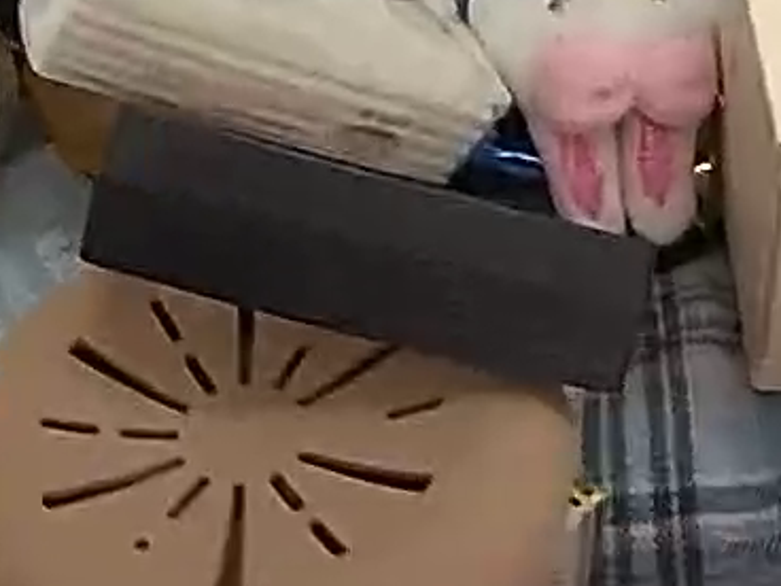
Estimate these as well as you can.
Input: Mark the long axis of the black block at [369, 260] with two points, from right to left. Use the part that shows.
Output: [642, 334] and [99, 174]
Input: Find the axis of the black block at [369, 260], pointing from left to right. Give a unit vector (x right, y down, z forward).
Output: (0.95, 0.27, 0.15)
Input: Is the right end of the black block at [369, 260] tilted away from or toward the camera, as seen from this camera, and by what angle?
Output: away from the camera by 8°
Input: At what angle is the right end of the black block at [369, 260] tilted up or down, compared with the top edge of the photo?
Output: down by 16°
